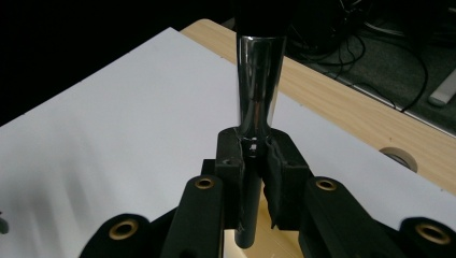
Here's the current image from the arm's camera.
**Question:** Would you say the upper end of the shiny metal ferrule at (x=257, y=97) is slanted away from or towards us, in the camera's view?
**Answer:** Towards

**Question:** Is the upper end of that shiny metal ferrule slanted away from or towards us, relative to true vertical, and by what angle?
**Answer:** 20° away

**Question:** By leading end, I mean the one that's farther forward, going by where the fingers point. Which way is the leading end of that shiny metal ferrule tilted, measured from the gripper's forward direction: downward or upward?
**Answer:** Down

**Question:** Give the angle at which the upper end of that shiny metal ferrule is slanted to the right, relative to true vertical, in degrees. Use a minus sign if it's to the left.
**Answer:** 13

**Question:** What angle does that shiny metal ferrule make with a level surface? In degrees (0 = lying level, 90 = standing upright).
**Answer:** 67°

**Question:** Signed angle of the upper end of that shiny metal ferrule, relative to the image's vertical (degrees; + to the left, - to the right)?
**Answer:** -7

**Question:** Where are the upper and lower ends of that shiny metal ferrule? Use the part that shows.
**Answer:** (x=264, y=35) and (x=250, y=156)

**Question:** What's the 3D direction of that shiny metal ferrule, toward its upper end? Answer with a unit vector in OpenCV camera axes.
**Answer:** x=0.03, y=-0.82, z=-0.57

